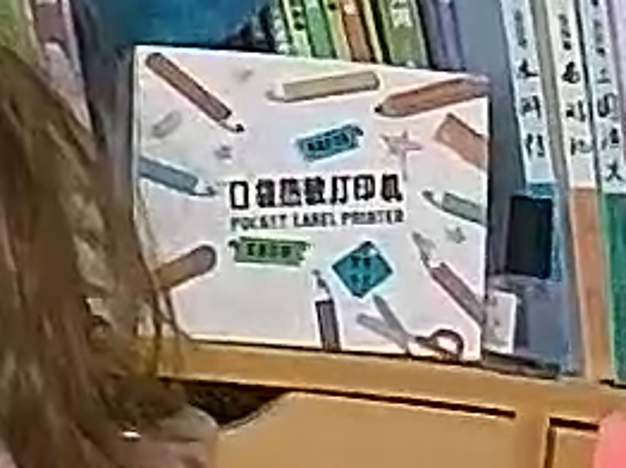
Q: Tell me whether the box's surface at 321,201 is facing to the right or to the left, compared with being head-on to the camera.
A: Right.
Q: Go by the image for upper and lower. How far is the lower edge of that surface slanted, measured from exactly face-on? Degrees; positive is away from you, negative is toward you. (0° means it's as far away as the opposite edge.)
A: -1
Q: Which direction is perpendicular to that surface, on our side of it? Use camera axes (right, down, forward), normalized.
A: x=0.23, y=-0.01, z=-0.97
